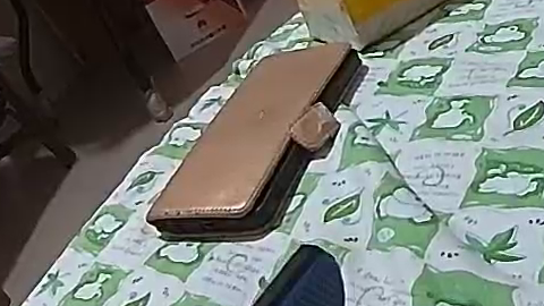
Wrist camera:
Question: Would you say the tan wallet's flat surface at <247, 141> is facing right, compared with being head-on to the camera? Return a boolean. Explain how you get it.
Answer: Normal (right, down, forward): (-0.44, -0.77, -0.47)
Result: False

